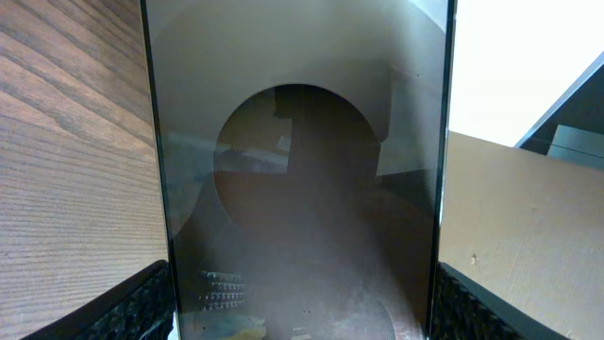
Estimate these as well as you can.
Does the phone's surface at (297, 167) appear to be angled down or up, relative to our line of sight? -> down
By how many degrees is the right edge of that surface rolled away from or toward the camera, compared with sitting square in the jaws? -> 0°
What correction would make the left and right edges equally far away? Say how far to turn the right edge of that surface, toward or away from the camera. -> turn it away from the camera by 1°
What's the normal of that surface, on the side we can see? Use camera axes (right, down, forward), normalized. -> x=0.00, y=0.17, z=-0.98
